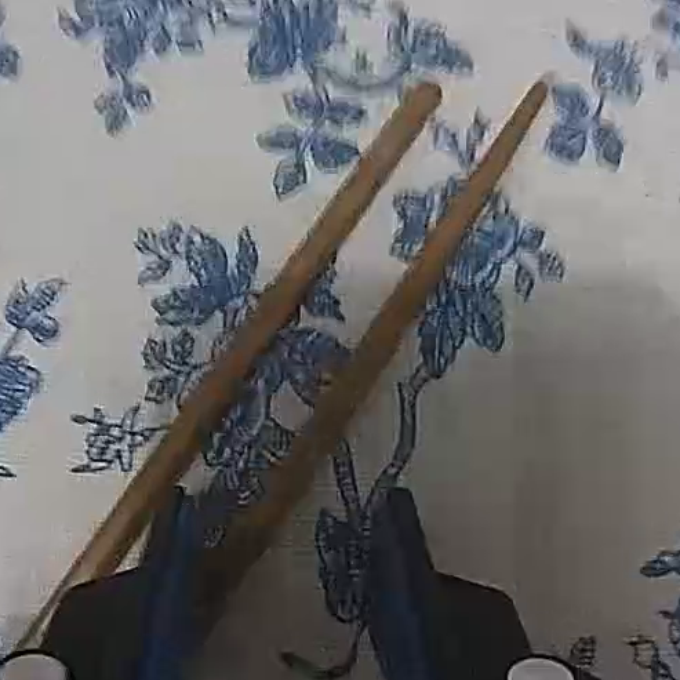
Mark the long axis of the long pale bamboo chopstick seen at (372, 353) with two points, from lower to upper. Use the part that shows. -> (194, 619) and (543, 81)
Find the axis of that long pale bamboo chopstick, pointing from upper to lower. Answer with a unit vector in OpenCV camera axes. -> x=-0.53, y=0.79, z=-0.30
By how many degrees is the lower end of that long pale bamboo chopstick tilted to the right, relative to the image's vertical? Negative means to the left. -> -33
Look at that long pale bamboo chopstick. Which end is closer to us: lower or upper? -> lower
